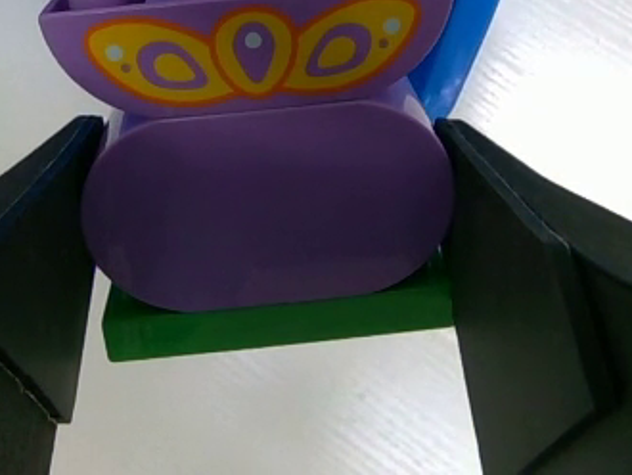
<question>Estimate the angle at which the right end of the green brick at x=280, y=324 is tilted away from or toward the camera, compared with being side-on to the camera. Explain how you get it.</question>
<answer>Ends: right x=453, y=306; left x=104, y=342
Axis, left to right (right, down, forward): x=0.99, y=-0.10, z=0.01
Result: toward by 3 degrees</answer>
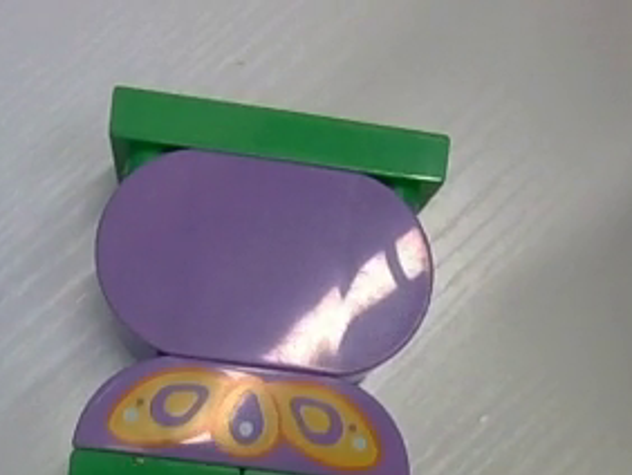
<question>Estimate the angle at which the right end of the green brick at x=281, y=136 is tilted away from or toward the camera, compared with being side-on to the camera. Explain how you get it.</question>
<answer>Ends: right x=448, y=162; left x=112, y=110
Axis, left to right (right, down, forward): x=0.98, y=0.15, z=0.11
Result: away by 3 degrees</answer>
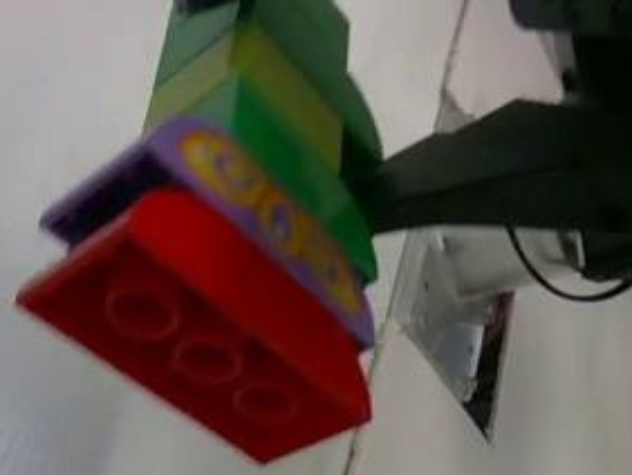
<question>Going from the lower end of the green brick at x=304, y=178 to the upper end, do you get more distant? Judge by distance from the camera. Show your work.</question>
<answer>Ends: upper x=215, y=79; lower x=385, y=268
Axis, lower to upper (right, down, forward): x=-0.64, y=-0.65, z=-0.41
Result: no</answer>
